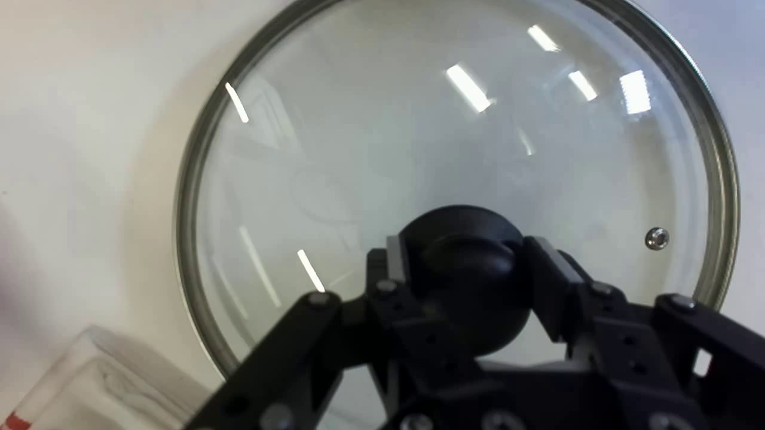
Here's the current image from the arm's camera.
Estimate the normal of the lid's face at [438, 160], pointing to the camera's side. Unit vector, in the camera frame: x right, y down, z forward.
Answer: (-0.03, 0.22, -0.98)
